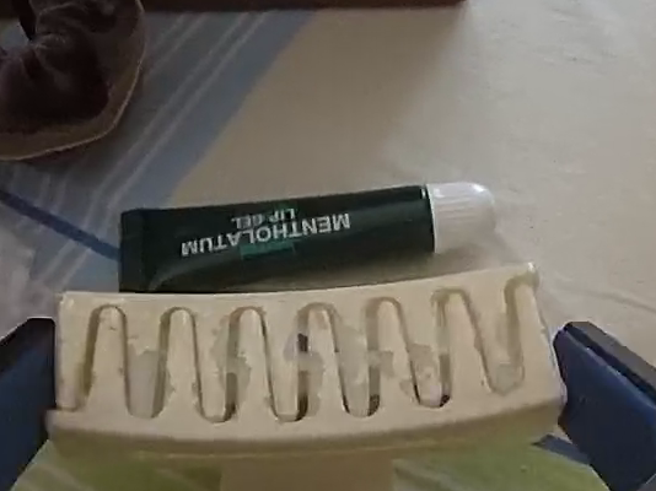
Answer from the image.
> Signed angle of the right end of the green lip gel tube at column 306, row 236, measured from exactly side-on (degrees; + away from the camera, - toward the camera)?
-2
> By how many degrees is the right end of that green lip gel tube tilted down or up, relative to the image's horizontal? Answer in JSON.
{"direction": "up", "degrees": 8}
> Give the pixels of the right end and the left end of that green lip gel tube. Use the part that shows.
column 495, row 207 and column 116, row 261
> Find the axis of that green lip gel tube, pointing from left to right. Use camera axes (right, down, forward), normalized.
[0.99, -0.14, -0.02]
